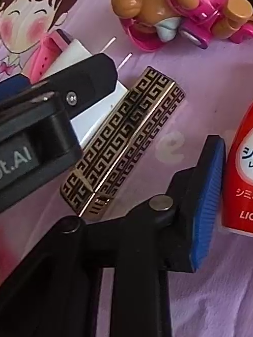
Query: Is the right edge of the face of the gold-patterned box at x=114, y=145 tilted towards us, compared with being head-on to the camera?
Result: Yep
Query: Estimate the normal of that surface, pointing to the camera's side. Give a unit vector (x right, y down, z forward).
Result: [-0.55, -0.26, -0.79]
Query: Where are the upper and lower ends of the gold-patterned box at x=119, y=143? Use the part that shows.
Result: x=168, y=76 and x=73, y=211
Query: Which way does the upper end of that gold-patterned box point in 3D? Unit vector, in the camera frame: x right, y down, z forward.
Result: [0.58, -0.80, -0.14]
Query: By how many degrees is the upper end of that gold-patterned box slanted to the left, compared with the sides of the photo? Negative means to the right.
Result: -35
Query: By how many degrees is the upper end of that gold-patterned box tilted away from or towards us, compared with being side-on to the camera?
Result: 6 degrees towards us
